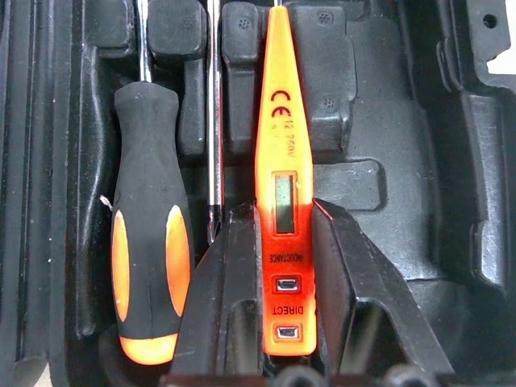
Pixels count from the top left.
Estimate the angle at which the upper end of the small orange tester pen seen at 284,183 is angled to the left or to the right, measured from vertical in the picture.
3° to the left
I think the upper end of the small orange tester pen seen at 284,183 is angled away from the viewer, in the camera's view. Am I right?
yep
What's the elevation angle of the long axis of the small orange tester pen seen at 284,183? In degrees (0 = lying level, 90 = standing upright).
1°
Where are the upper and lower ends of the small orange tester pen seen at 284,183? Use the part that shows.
275,6 and 292,355
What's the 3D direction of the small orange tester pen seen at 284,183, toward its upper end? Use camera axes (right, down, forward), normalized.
(-0.04, -1.00, 0.09)
